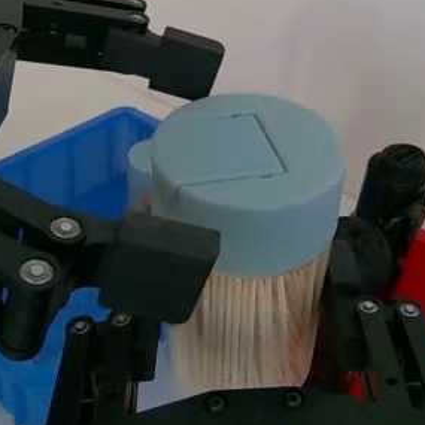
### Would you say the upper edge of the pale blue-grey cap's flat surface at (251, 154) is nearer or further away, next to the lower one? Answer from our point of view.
further away

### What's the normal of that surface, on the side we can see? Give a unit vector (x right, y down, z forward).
(0.04, -0.72, -0.69)

